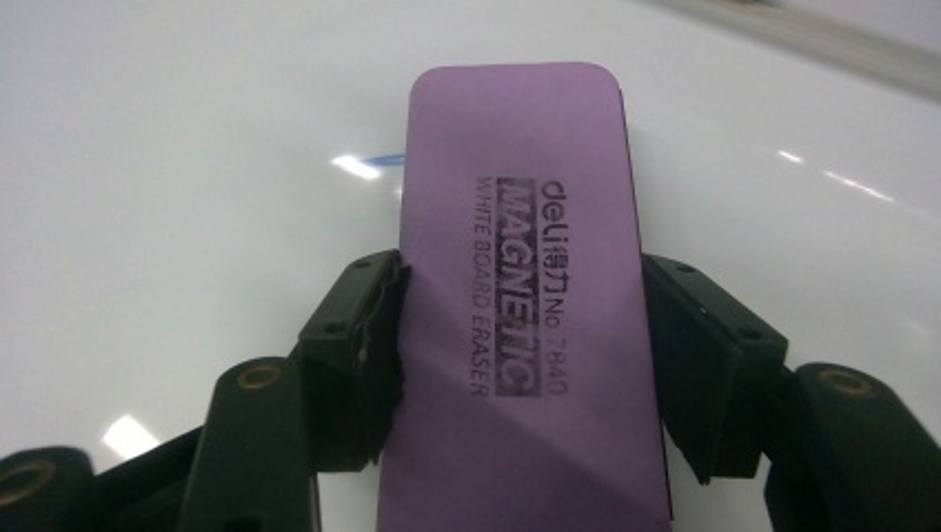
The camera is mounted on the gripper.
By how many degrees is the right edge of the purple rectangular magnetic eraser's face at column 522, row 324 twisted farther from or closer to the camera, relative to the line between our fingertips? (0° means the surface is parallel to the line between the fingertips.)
closer by 5 degrees
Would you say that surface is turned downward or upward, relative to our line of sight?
up
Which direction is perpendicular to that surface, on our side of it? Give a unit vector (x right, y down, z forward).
(-0.07, -0.27, -0.96)
